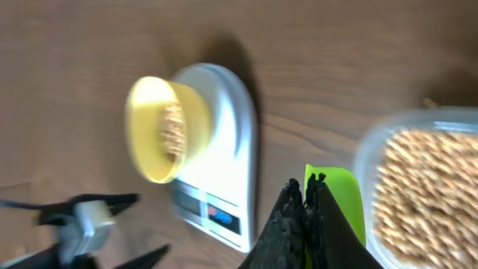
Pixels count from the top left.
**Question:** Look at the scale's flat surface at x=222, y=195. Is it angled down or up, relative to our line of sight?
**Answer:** down

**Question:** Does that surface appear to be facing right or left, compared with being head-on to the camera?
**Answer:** left

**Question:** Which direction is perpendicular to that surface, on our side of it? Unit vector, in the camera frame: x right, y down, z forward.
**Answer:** (-0.71, 0.18, -0.68)

